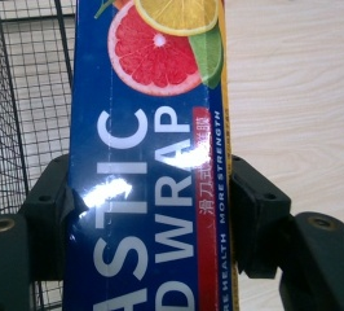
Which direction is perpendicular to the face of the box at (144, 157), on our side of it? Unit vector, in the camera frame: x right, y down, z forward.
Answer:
(0.15, -0.19, -0.97)
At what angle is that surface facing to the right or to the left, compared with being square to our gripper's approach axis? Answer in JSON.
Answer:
{"direction": "left", "degrees": 2}
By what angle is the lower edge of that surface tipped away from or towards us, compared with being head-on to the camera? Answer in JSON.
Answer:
{"direction": "towards", "degrees": 10}
